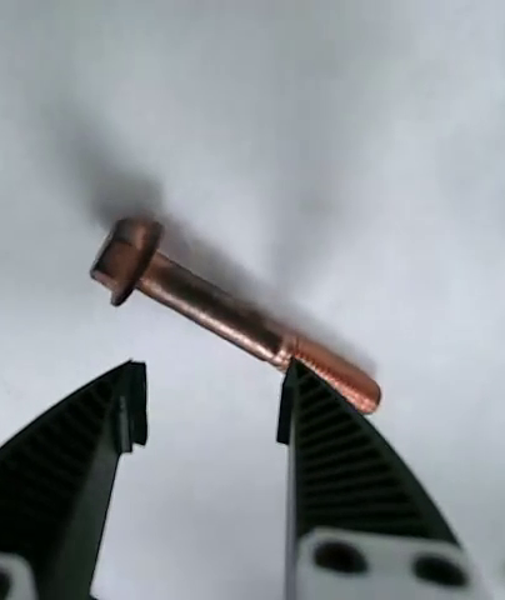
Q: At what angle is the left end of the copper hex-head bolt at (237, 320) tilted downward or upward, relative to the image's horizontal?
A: Up by 28°.
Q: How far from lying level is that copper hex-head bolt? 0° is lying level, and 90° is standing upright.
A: 3°.
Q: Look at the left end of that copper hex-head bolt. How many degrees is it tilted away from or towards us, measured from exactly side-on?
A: Towards by 13°.
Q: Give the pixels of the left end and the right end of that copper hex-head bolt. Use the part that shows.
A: (101, 248) and (382, 398)
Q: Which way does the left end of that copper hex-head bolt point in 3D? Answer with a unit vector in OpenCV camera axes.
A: x=-0.86, y=-0.47, z=-0.21
